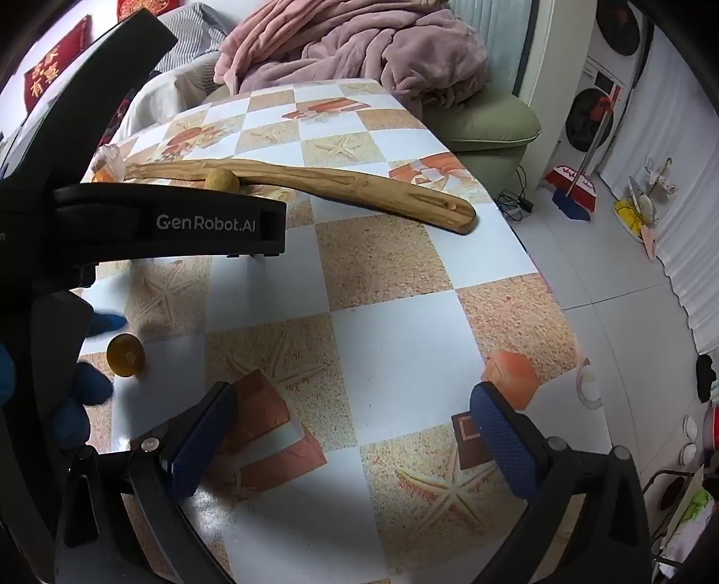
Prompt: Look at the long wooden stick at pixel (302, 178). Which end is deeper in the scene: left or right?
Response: the left end

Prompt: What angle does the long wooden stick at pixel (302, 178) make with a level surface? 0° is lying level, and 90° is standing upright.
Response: 1 degree

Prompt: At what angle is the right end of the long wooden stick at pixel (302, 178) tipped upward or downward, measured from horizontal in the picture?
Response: downward by 8 degrees

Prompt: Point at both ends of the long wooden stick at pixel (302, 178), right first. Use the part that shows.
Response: (476, 220) and (125, 171)

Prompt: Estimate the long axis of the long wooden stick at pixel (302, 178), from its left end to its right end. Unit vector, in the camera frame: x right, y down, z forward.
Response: x=0.93, y=0.30, z=-0.21

